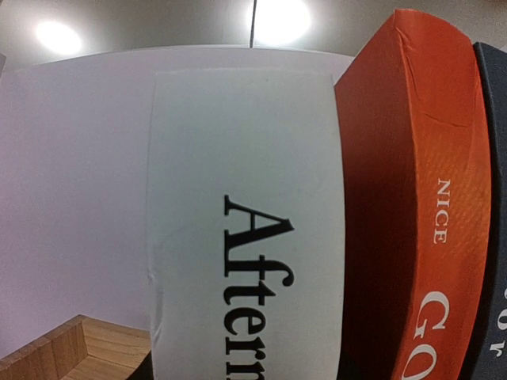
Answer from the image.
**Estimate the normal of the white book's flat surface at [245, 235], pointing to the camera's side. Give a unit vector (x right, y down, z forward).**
[0.02, -0.13, -0.99]

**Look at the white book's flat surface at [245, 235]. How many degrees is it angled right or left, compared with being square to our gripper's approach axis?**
0°.

